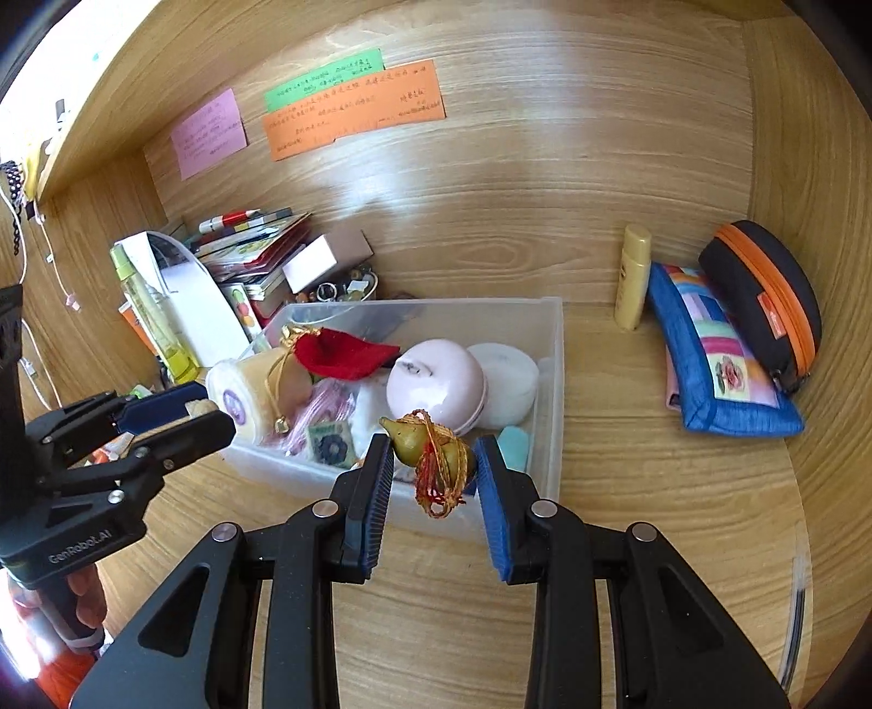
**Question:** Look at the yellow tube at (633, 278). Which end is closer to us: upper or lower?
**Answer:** Upper

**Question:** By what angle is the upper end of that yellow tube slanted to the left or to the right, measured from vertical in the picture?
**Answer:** Right by 7 degrees

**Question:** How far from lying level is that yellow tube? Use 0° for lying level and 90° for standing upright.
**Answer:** 89 degrees

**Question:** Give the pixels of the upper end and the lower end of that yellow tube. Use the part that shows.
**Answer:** (638, 225) and (624, 330)

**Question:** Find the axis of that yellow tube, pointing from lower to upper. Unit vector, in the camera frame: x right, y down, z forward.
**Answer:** (-0.18, -0.76, -0.63)

